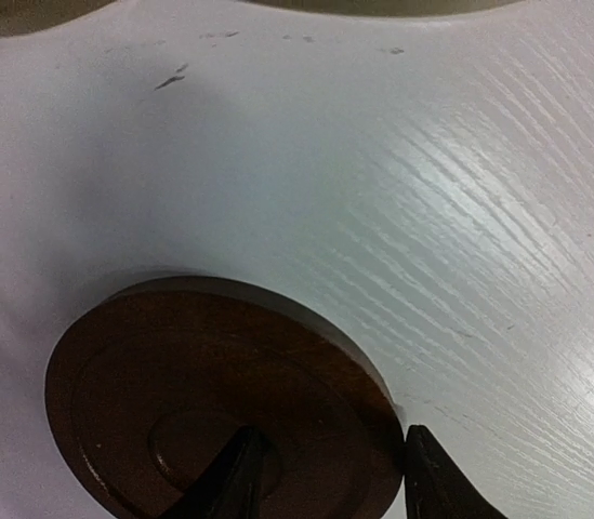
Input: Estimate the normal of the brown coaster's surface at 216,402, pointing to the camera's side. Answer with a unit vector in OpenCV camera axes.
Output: x=-0.09, y=0.23, z=-0.97
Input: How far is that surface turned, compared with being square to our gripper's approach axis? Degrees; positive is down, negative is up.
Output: -13
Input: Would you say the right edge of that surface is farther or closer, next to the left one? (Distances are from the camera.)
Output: Closer.
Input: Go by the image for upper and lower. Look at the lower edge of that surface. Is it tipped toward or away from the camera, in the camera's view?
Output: Away.
